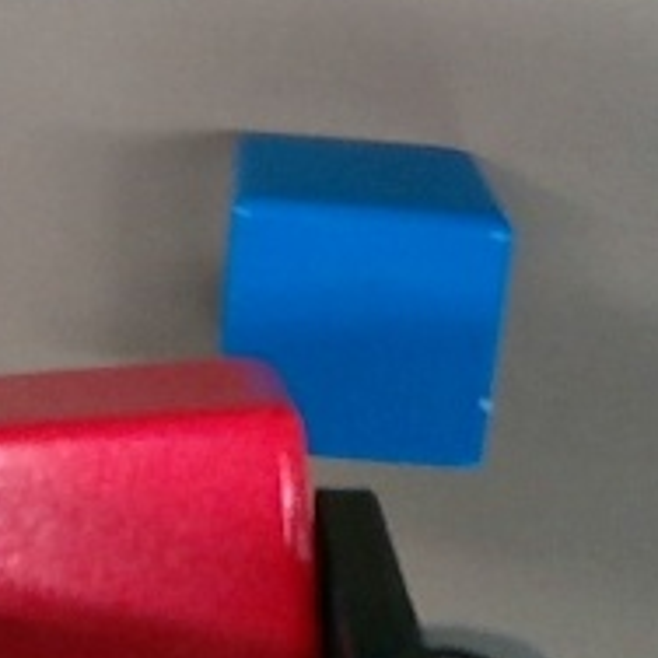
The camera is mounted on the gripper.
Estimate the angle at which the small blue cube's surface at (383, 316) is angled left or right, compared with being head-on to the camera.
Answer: 4 degrees right
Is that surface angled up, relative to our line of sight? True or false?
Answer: False
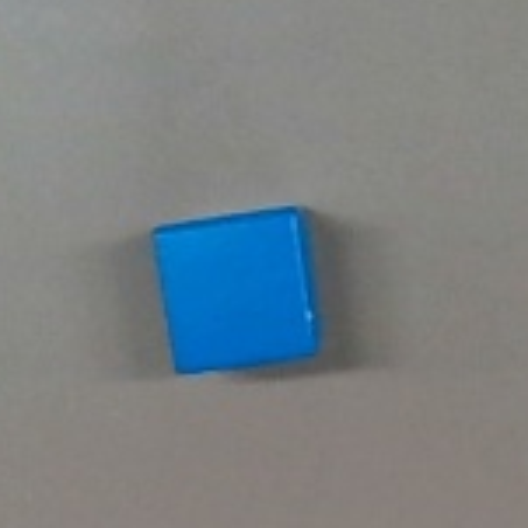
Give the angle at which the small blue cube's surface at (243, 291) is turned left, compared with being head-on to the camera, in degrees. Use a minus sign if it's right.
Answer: 9
